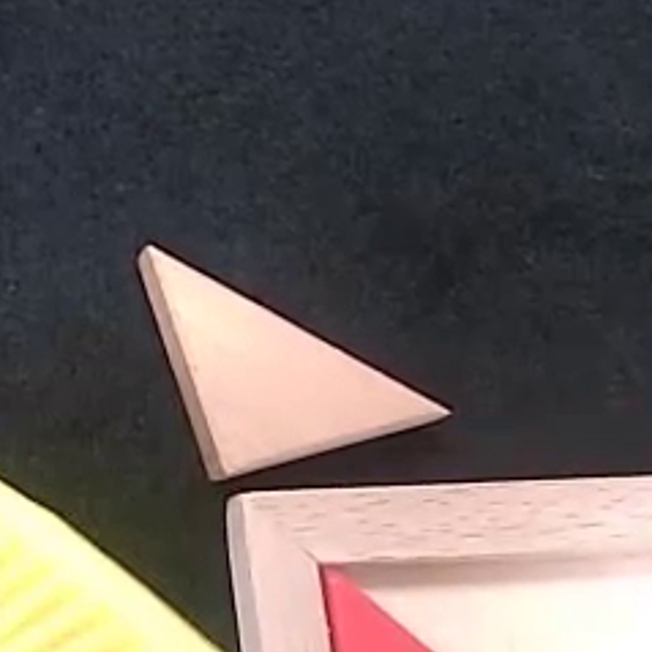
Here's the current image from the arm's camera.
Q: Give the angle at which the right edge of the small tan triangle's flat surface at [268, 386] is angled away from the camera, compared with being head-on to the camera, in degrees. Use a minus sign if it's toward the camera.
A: 17
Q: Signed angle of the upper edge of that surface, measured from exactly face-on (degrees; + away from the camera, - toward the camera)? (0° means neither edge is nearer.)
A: 14
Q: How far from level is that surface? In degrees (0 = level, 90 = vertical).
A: 3°.
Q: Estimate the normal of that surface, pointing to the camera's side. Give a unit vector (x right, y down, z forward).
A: x=0.32, y=-0.28, z=-0.91
